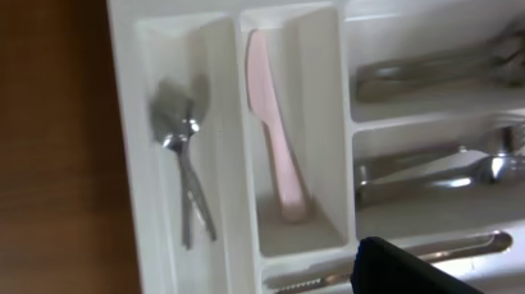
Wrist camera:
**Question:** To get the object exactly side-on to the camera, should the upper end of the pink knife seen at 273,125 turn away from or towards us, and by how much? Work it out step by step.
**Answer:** Ends: upper 247,32; lower 300,221
Axis, lower to upper (right, down, forward): [-0.25, -0.94, -0.23]
Result: Turn it away from us by 11°.

